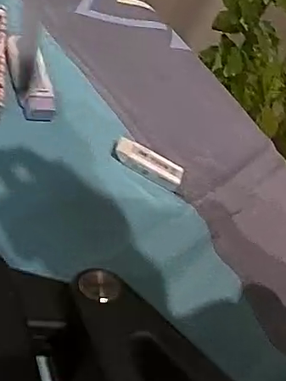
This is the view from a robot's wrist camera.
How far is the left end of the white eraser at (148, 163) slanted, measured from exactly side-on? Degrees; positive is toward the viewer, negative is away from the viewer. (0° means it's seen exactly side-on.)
10
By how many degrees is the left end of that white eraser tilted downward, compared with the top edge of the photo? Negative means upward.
-29
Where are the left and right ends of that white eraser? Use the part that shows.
(115, 144) and (181, 182)
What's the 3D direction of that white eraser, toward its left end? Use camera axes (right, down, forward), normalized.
x=-0.85, y=-0.49, z=-0.19
